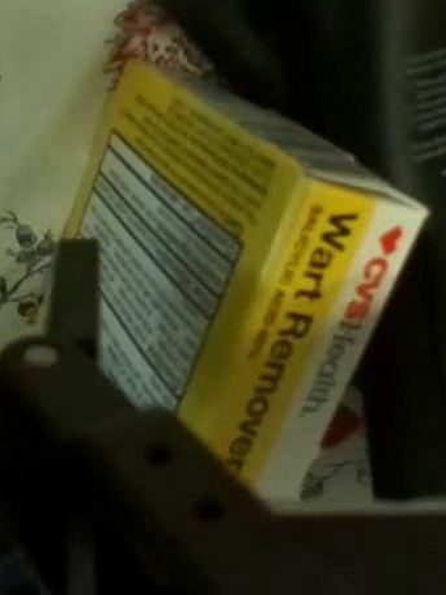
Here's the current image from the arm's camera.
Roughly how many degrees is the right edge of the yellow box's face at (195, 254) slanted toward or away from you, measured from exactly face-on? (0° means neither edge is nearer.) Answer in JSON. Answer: {"direction": "toward", "degrees": 56}
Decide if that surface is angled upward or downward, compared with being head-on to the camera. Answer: Up.
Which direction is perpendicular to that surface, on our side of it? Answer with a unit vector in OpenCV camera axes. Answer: [-0.80, -0.11, -0.59]
